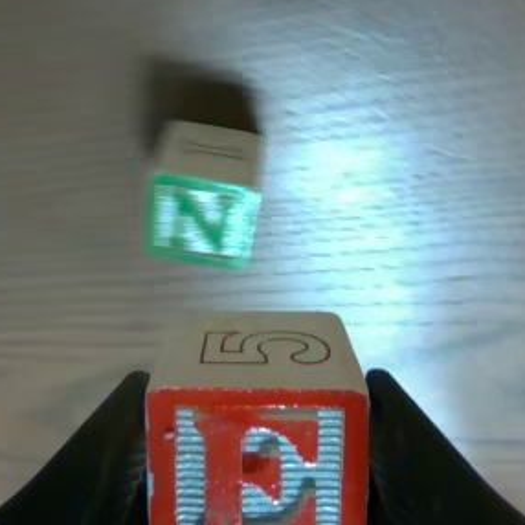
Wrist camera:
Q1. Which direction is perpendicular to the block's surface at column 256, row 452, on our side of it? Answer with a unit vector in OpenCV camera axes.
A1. x=0.01, y=0.20, z=-0.98

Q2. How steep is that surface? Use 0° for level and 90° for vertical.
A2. 29 degrees

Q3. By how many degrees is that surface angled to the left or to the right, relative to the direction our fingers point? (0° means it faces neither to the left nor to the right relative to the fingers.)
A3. To the left by 1 degree

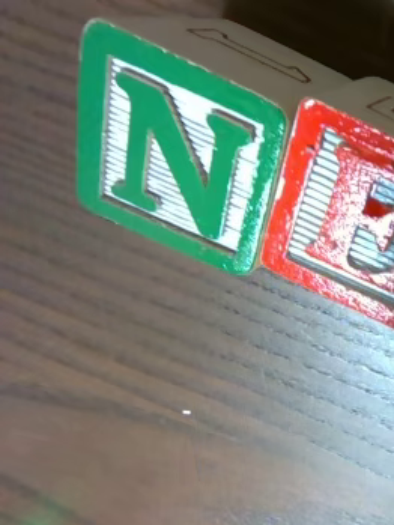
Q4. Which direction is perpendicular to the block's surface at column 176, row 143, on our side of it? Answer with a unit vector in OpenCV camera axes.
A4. x=-0.56, y=0.40, z=-0.73

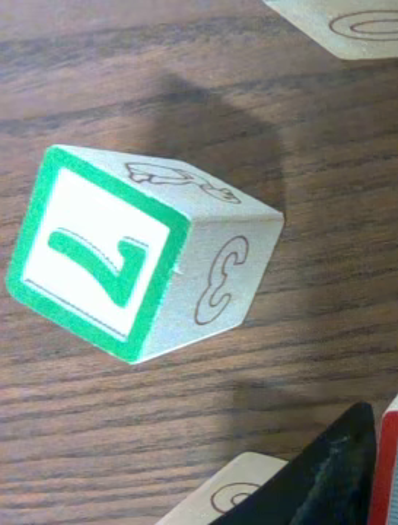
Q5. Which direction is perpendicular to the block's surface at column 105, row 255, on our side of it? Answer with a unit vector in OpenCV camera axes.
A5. x=-0.60, y=0.10, z=-0.79

